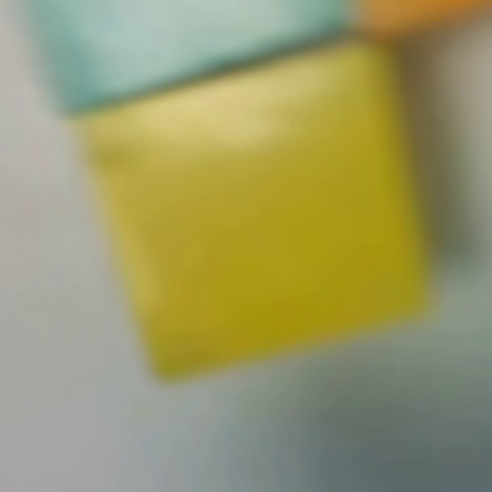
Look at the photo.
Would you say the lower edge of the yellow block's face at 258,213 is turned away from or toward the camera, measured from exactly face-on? away from the camera
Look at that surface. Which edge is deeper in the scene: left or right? the left edge
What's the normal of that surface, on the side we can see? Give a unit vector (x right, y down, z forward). [-0.16, 0.21, -0.96]
